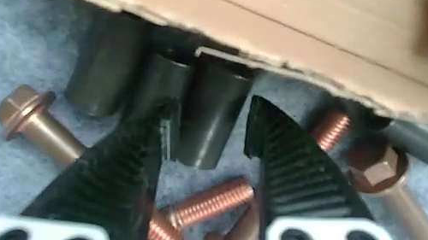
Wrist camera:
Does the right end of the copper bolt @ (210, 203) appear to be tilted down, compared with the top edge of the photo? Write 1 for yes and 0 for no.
0
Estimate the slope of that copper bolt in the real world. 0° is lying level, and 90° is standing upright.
10°
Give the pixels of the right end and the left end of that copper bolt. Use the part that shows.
(251, 185) and (167, 222)
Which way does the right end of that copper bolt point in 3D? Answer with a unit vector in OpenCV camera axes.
x=0.92, y=-0.39, z=0.00
